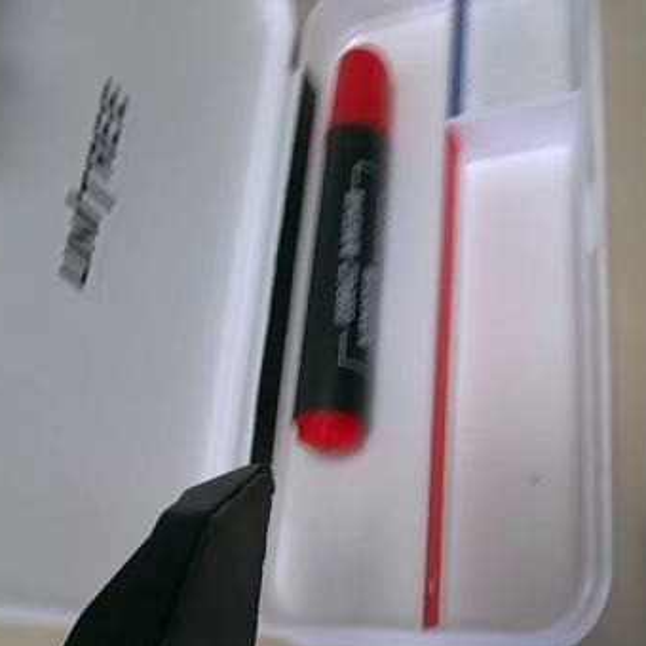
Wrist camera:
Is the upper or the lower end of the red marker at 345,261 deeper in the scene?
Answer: The upper end.
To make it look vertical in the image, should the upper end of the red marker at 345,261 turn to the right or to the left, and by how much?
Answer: Turn it 6° to the left.
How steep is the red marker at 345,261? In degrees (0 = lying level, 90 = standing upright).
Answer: 1°.
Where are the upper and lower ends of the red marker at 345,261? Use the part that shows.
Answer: 367,48 and 326,451
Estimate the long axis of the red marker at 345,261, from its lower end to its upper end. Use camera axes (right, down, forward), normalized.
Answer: x=0.10, y=-0.87, z=0.48
